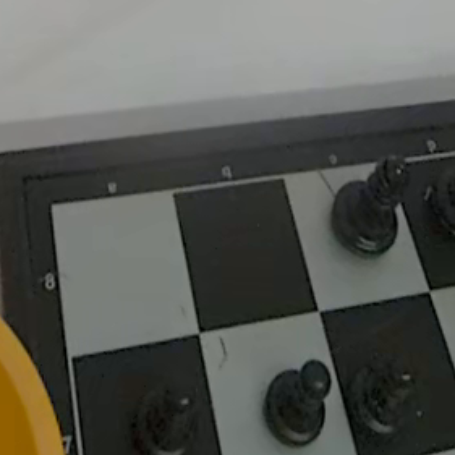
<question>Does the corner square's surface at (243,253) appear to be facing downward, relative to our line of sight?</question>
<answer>No</answer>
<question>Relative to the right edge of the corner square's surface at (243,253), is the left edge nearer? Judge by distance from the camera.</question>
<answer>Yes</answer>
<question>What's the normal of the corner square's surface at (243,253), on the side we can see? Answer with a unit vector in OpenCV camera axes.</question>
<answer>x=0.26, y=-0.40, z=-0.88</answer>
